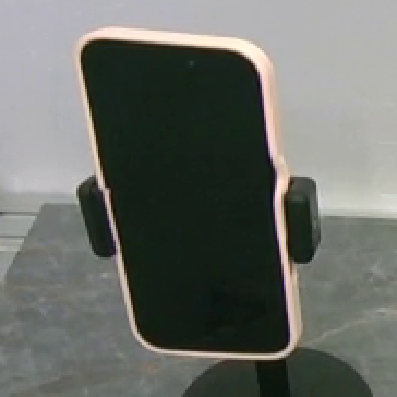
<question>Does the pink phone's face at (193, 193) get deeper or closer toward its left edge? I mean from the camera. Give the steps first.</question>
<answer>Normal (right, down, forward): x=-0.39, y=0.38, z=-0.84
Result: deeper</answer>
